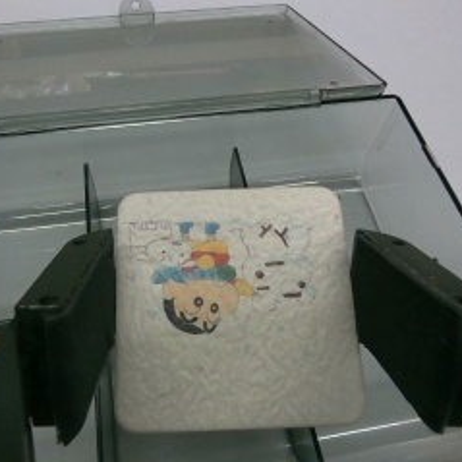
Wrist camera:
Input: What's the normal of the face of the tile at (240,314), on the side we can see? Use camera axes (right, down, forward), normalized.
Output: (0.07, -0.24, -0.97)
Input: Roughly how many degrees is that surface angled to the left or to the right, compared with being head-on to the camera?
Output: 5° right
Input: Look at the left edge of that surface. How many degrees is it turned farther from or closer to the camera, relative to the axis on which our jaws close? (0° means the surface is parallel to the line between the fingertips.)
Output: 0°
